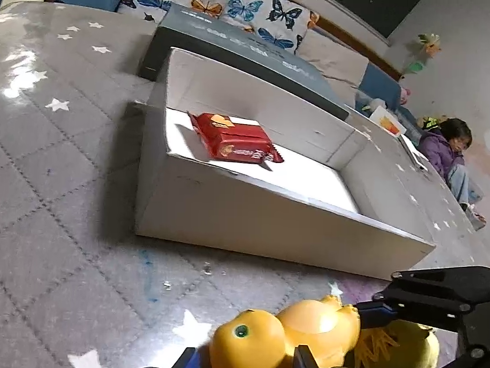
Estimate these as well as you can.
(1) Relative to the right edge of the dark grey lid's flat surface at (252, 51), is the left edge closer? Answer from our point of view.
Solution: yes
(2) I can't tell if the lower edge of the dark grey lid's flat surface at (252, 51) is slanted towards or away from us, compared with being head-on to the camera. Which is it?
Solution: towards
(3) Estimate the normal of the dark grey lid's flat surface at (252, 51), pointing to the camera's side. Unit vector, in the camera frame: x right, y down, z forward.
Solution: [0.47, -0.70, -0.53]
